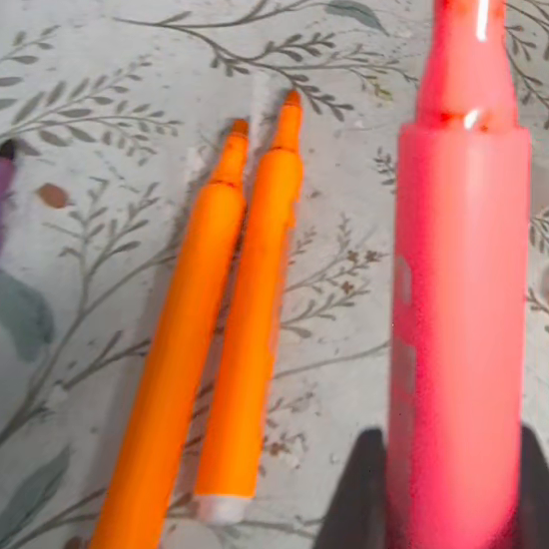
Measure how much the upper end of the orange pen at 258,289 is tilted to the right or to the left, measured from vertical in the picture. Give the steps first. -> Ends: upper 292,91; lower 218,524
Result: right by 10 degrees
